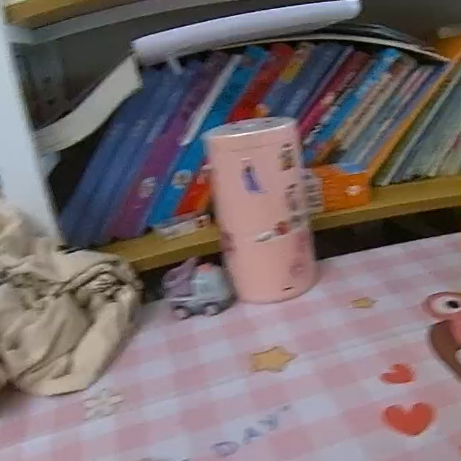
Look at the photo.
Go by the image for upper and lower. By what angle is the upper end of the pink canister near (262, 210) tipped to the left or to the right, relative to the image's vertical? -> Left by 8 deg
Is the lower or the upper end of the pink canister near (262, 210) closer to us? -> Upper
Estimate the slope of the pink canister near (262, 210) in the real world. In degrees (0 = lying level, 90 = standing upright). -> 88 deg
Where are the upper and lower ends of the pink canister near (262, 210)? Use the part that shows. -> (249, 119) and (276, 301)
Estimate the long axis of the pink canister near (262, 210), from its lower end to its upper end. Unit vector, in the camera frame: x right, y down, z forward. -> [-0.17, -0.93, -0.32]
